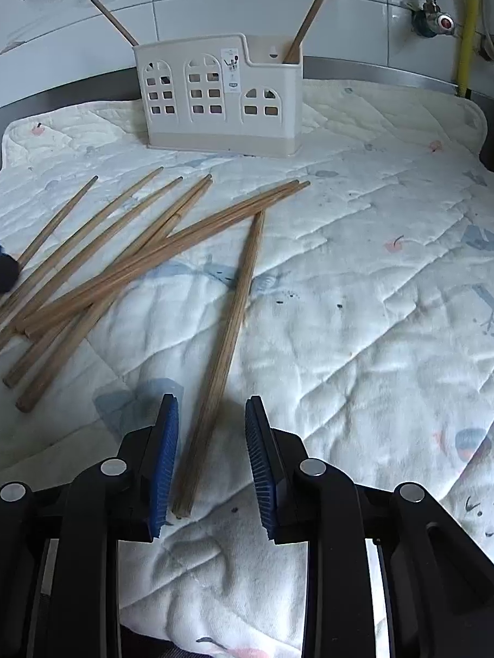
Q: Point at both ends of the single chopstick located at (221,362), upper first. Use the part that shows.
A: (262,206) and (177,517)
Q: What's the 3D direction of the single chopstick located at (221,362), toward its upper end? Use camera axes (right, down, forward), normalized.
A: (0.17, -0.75, 0.64)
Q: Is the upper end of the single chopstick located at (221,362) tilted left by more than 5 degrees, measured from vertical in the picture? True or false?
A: False.
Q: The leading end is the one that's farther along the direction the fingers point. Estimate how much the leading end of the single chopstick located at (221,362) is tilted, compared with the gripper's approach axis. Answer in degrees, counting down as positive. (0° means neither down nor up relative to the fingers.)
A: -35
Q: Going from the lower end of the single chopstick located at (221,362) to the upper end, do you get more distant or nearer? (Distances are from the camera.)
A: More distant.
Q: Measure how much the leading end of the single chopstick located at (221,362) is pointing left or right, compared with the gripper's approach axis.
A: 17 degrees right.
